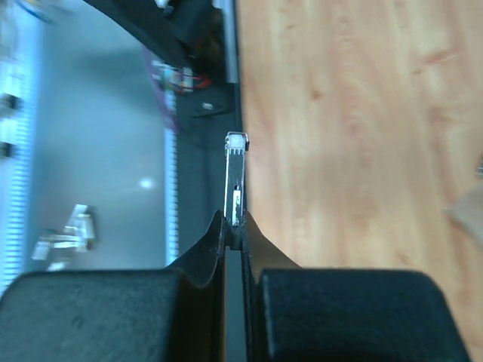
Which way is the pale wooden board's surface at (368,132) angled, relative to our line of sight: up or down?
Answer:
up
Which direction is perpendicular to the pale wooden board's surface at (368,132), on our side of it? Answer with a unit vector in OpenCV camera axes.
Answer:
[-0.30, -0.17, -0.94]
